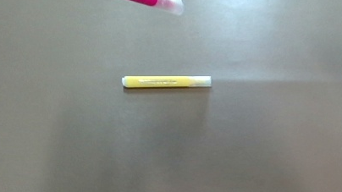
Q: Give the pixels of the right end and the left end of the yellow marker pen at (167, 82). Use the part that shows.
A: (211, 82) and (122, 82)
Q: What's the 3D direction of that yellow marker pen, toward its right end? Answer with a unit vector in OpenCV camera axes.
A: x=1.00, y=-0.04, z=0.07
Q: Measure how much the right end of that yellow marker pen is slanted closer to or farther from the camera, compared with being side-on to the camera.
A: Farther by 3 degrees.
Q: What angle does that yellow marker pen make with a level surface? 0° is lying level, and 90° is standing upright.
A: 2 degrees.
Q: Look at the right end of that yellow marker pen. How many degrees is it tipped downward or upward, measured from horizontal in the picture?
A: 0 degrees.
